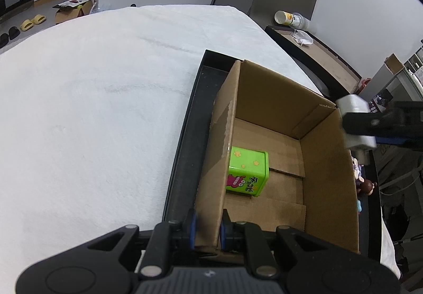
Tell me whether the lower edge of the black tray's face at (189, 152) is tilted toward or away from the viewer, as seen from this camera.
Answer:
Toward the viewer.
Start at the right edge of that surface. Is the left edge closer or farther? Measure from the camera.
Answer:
Closer.
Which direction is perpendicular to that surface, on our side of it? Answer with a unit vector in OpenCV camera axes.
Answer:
[0.29, -0.48, -0.83]
